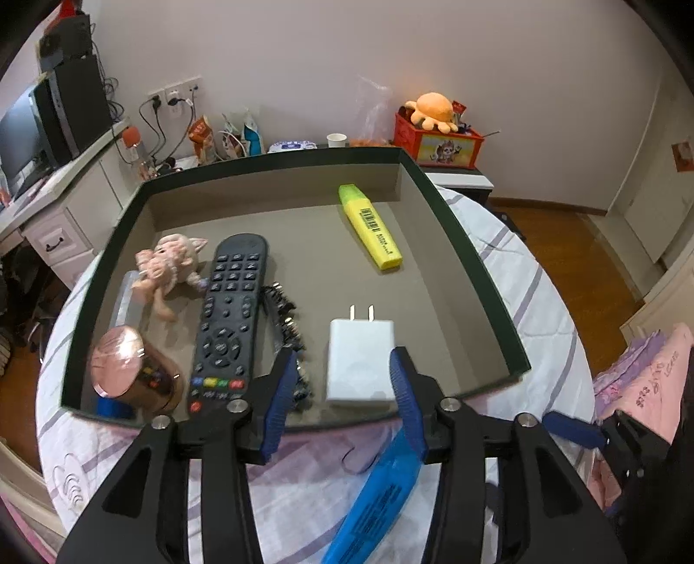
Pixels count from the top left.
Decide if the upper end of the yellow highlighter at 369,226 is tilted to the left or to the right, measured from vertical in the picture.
left
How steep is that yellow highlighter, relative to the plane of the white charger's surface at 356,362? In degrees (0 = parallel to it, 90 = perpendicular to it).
4 deg
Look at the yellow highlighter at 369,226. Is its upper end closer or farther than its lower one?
farther
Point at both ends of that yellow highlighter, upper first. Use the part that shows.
343,183 and 394,270
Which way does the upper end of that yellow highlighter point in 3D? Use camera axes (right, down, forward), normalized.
x=-0.36, y=-0.80, z=0.48
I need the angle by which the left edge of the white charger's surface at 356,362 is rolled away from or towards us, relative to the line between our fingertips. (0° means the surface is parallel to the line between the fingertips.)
away by 1 deg
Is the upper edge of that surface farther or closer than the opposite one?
farther
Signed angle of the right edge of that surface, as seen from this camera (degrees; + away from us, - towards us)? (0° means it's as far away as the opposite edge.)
3
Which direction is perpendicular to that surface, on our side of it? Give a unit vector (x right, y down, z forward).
x=0.02, y=-0.58, z=-0.81
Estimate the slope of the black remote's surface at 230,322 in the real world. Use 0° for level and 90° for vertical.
3 deg
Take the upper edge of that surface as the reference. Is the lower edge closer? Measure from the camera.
yep
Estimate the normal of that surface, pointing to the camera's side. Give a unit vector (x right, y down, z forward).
x=0.05, y=-0.55, z=-0.84
